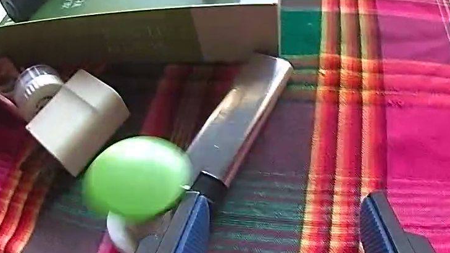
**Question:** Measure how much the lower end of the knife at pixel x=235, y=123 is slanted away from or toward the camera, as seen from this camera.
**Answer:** 34 degrees toward the camera

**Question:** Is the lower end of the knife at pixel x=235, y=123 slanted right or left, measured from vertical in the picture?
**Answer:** left

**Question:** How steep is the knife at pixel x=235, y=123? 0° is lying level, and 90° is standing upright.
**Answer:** 4 degrees

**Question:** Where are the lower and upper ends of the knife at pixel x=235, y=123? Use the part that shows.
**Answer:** x=197, y=193 and x=273, y=53

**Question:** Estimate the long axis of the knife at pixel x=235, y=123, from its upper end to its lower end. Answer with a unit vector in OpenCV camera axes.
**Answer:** [-0.42, 0.74, -0.52]

